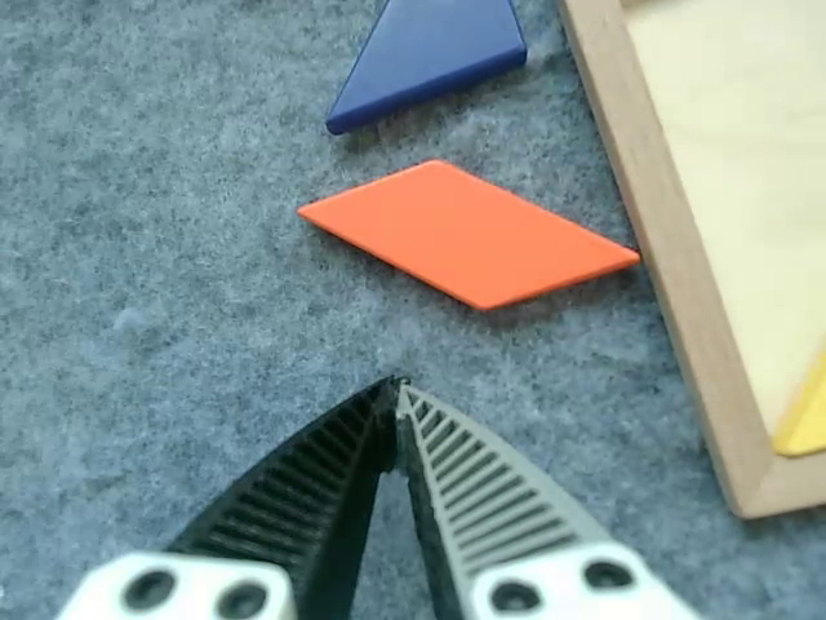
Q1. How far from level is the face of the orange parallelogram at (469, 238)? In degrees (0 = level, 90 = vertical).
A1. 0°

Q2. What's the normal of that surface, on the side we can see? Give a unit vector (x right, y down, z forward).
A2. (-0.17, -0.04, -0.98)

